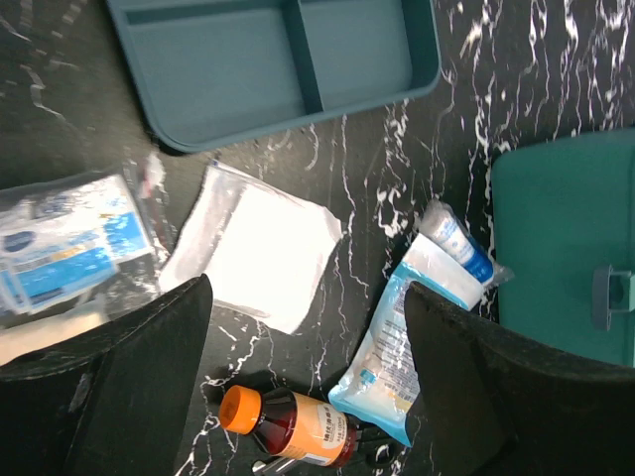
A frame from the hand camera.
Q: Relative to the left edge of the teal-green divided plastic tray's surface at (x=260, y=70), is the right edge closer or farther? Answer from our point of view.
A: farther
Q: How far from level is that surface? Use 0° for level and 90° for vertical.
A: 1°
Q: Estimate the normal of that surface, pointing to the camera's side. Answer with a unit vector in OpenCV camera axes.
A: (0.47, 0.13, -0.87)
